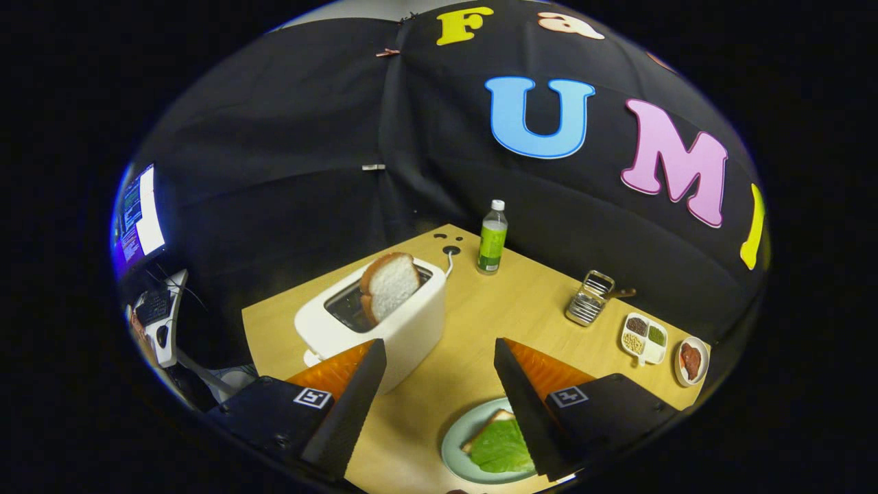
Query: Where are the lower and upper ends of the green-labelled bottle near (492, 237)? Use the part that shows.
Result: (486, 274) and (498, 200)
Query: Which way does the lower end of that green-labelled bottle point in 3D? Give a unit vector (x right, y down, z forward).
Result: x=-0.05, y=0.93, z=0.37
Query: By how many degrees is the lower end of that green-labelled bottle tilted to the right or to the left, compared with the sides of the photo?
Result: To the left by 9°
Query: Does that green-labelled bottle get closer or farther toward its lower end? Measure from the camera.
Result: Farther
